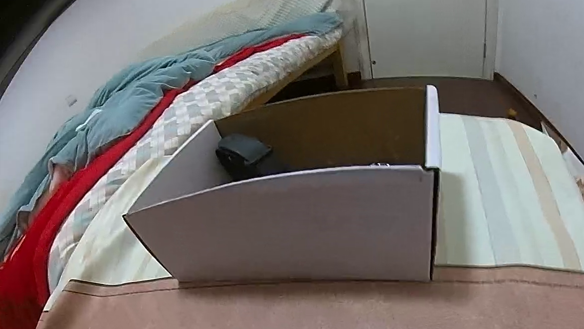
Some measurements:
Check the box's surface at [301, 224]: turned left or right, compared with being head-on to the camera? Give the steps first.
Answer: Normal (right, down, forward): x=-0.30, y=0.52, z=-0.80
Result: Left
